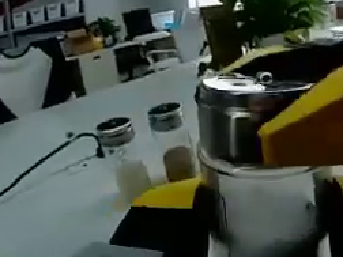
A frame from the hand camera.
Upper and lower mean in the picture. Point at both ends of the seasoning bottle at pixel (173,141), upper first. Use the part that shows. (162,103) and (185,179)
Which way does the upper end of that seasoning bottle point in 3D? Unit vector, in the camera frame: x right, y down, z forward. (-0.25, -0.90, -0.35)
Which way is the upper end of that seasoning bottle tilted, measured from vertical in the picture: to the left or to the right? Left
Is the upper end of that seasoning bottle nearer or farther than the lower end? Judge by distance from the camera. Nearer
